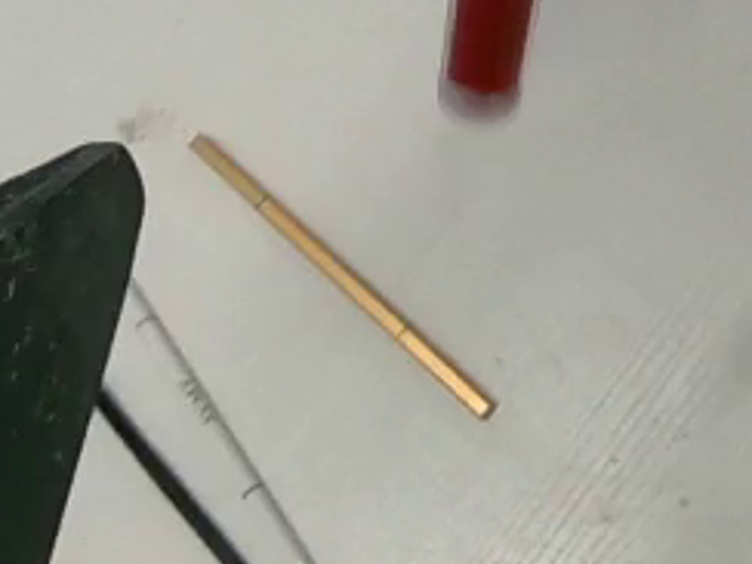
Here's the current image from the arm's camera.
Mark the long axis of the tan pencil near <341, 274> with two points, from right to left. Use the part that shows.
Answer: <490, 411> and <195, 137>
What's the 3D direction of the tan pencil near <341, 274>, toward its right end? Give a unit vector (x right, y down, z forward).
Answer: (0.69, 0.63, -0.36)
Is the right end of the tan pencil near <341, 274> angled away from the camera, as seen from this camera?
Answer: no
